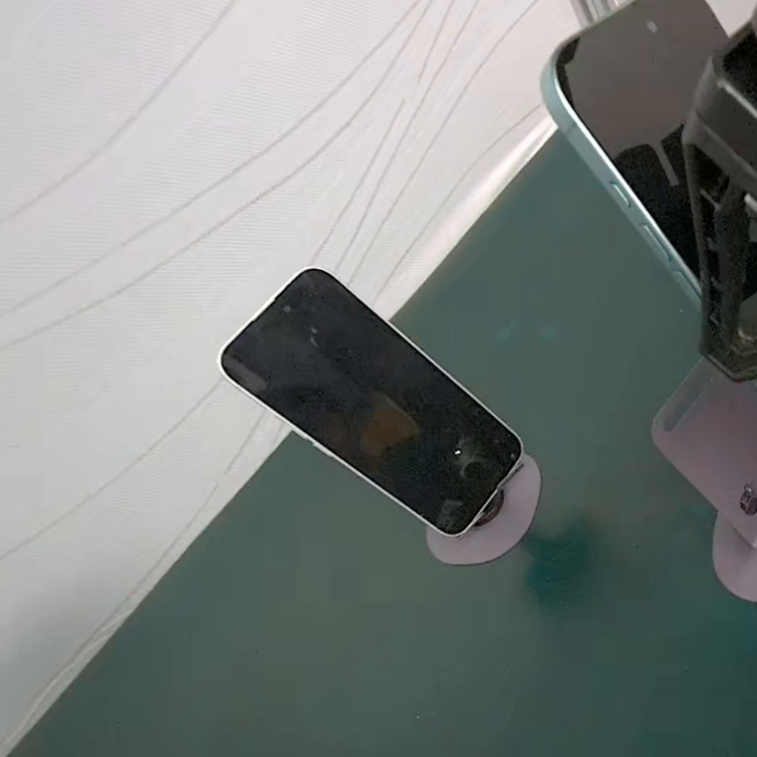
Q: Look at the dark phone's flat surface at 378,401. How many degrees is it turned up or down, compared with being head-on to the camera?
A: 0°.
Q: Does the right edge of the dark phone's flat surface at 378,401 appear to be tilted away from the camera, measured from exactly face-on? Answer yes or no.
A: Yes.
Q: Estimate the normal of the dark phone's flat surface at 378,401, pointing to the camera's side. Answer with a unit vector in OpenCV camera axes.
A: x=0.17, y=-0.03, z=-0.99
